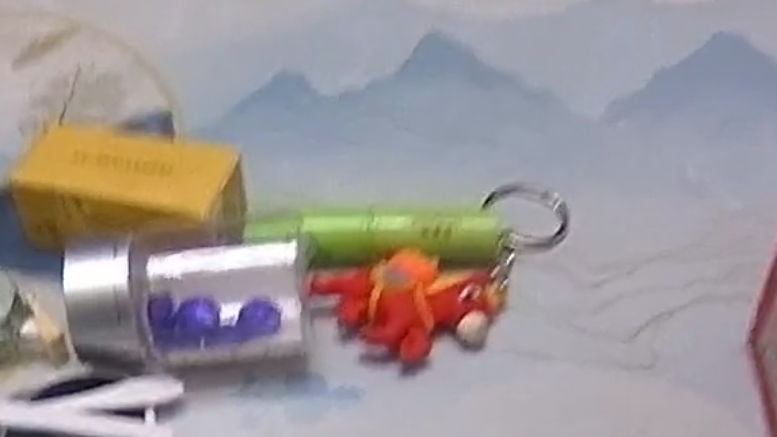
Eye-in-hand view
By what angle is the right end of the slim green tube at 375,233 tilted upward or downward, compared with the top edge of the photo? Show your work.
Ends: right 506,238; left 243,231
Result: 1° down
